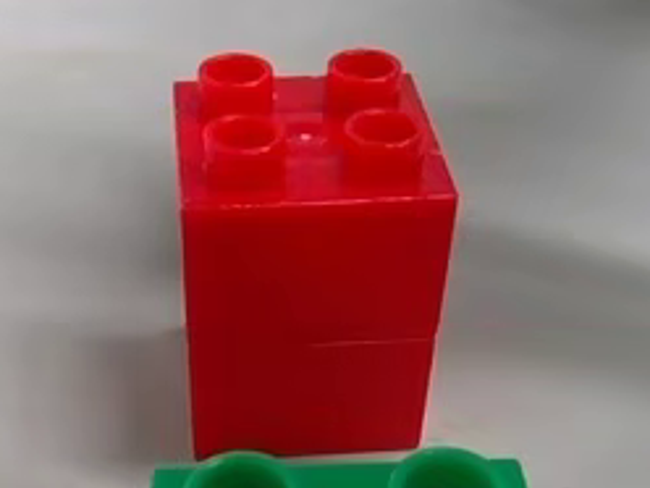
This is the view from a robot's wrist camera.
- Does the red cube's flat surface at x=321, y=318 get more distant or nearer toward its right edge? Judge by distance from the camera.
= More distant.
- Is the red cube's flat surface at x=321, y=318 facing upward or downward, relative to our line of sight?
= Down.
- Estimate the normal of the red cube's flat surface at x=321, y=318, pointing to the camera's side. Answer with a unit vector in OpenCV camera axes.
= x=0.13, y=0.48, z=-0.87
